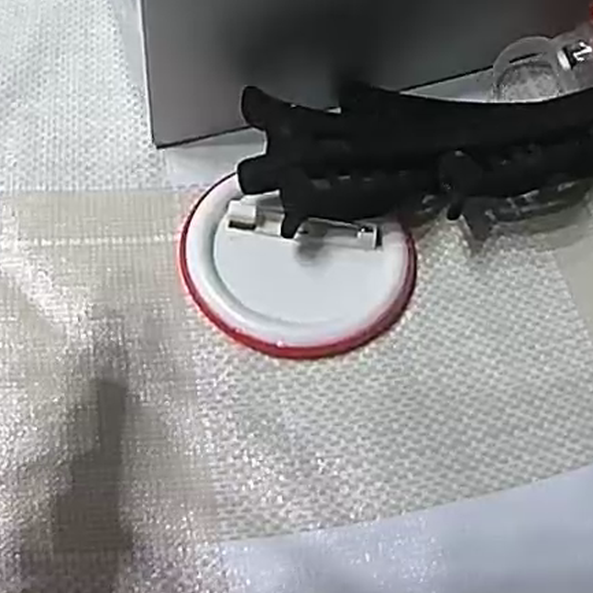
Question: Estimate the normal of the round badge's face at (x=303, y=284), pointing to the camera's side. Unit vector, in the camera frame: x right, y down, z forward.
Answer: [0.09, -0.48, -0.87]

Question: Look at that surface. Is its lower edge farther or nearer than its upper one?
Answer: Nearer

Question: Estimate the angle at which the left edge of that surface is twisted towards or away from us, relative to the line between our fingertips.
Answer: Towards by 7 degrees

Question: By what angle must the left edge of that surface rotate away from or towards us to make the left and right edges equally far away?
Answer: Turn it away from us by 6 degrees

